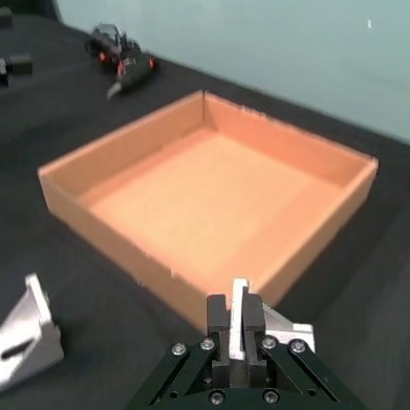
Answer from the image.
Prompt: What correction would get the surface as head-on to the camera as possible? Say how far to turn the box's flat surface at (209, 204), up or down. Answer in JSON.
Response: {"turn": "down", "degrees": 49}

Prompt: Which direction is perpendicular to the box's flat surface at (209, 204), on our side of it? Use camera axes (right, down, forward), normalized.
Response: (0.03, -0.76, -0.65)

